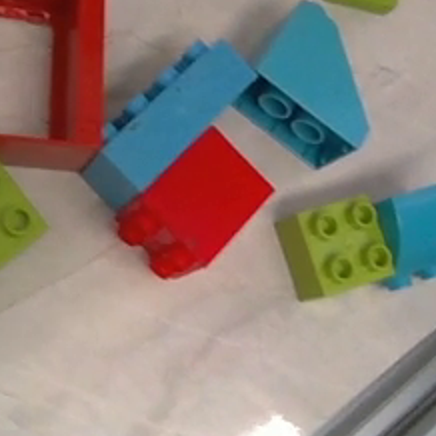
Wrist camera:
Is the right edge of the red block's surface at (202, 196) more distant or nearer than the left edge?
More distant

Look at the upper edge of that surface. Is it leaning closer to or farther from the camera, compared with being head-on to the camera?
Farther

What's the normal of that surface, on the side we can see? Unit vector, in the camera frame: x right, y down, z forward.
x=0.38, y=-0.19, z=-0.90

